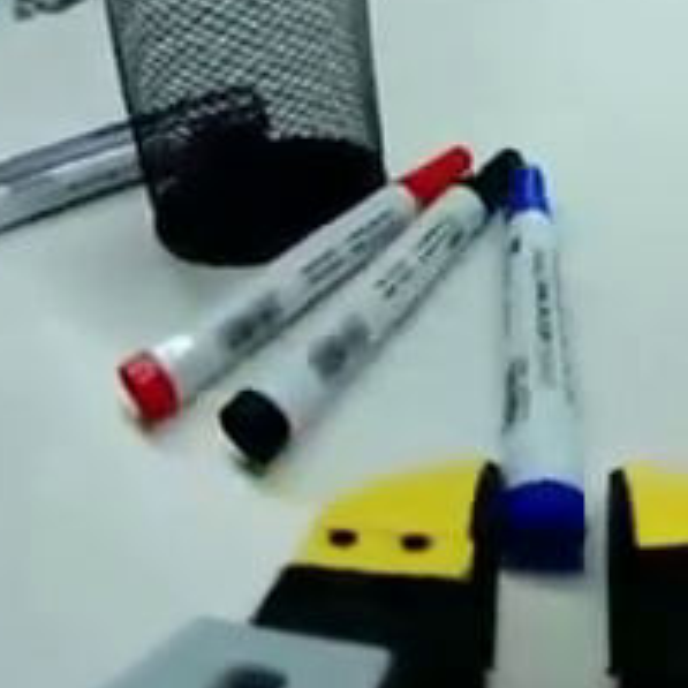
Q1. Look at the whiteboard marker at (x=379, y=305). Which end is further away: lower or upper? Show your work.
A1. Ends: upper (x=518, y=155); lower (x=242, y=454)
Axis, lower to upper (right, down, forward): x=0.55, y=-0.60, z=0.58
Result: Upper.

